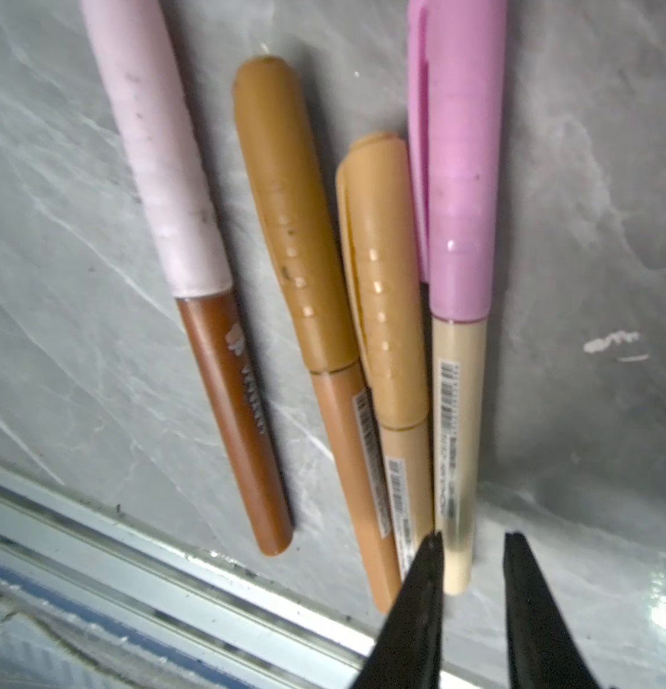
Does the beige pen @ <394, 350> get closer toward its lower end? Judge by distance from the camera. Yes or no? no
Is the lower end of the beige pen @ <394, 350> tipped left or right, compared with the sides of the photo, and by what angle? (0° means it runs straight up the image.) right by 7°
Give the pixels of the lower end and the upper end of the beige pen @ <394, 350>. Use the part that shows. <420, 571> and <369, 133>
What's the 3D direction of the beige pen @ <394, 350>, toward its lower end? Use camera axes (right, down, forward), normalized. [0.17, 0.92, 0.37]
